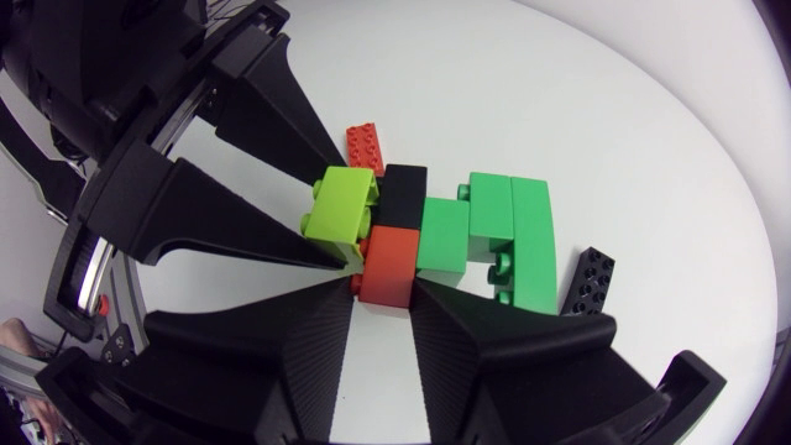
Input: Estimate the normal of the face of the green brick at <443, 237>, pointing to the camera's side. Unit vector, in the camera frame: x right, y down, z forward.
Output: [-0.08, -0.46, -0.89]
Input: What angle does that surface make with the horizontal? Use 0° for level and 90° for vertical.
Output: 3°
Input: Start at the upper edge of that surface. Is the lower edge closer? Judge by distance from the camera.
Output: yes
